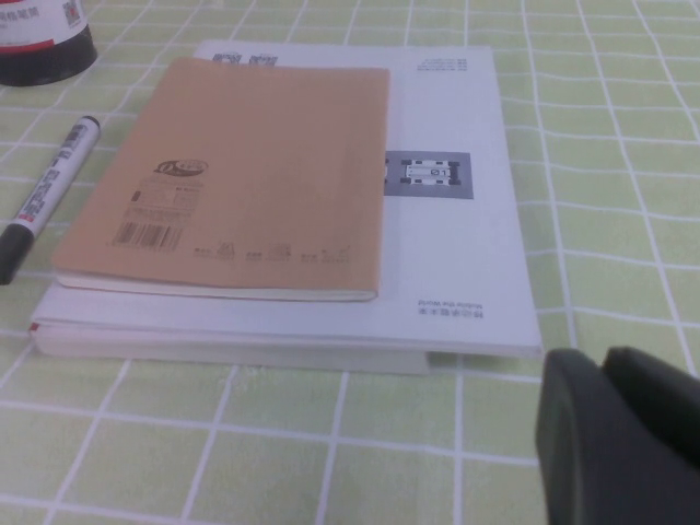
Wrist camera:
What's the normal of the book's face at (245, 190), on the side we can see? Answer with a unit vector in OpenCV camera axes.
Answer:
[0.02, -0.74, -0.67]
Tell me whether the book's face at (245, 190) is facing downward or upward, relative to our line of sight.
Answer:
Up
